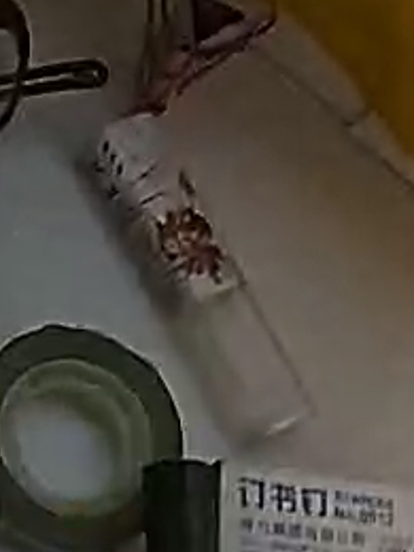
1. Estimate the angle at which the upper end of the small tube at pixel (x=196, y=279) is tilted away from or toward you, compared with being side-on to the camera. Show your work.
Ends: upper (x=110, y=125); lower (x=281, y=434)
Axis, lower to upper (right, down, forward): [-0.48, -0.87, 0.08]
Result: away from me by 4°
